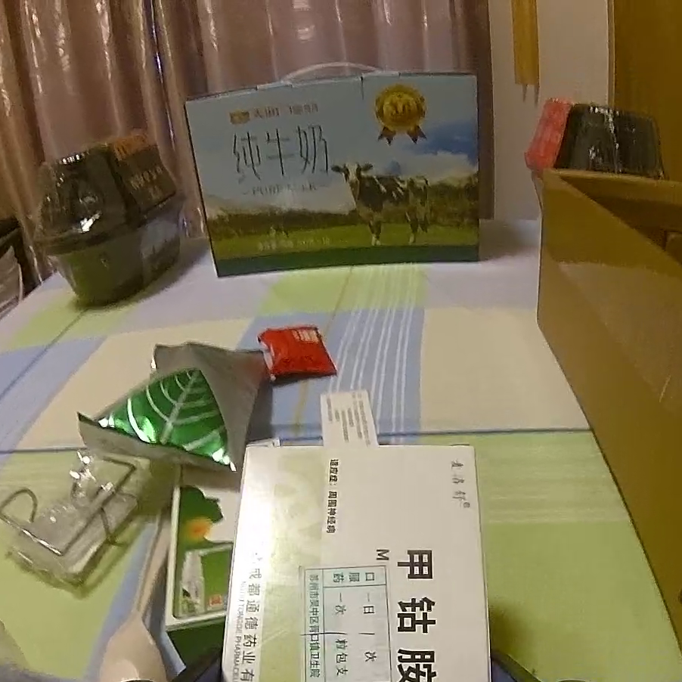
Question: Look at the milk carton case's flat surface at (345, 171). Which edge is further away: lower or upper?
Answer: Lower.

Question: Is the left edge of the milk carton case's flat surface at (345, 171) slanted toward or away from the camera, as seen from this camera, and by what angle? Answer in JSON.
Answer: {"direction": "away", "degrees": 4}

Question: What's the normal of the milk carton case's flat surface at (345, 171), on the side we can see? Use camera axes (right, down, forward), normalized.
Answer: x=-0.08, y=0.46, z=-0.88

